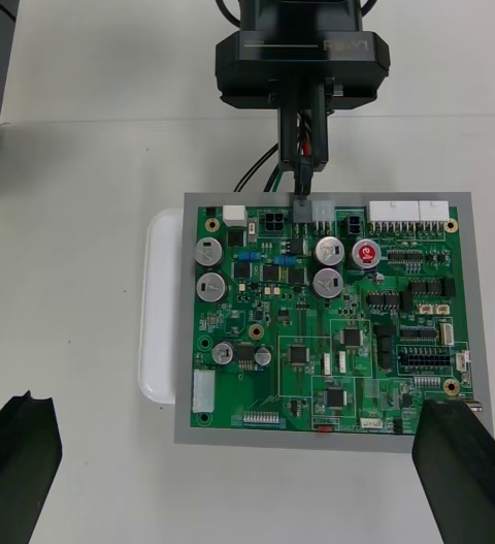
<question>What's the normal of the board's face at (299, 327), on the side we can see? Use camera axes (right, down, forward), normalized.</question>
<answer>x=-0.07, y=-0.04, z=-1.00</answer>
